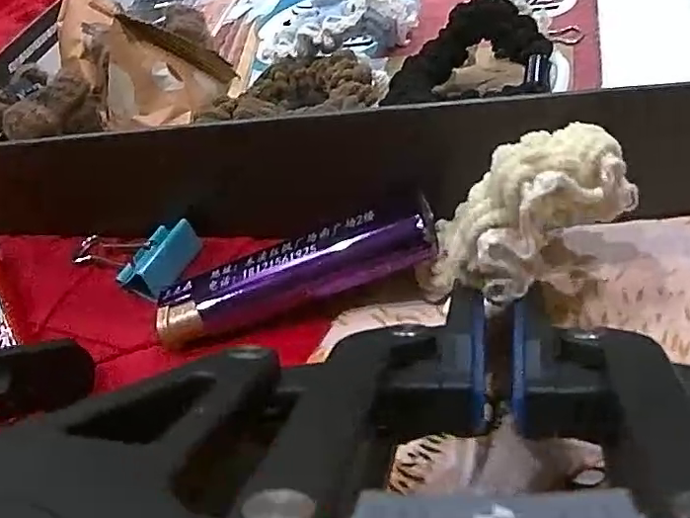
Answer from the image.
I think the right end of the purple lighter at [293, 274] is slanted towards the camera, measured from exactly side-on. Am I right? yes
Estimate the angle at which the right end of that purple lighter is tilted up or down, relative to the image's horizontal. 21 deg up
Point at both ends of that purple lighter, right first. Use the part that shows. [433, 219] and [154, 327]
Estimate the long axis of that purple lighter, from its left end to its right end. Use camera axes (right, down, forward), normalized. (0.91, -0.36, -0.19)
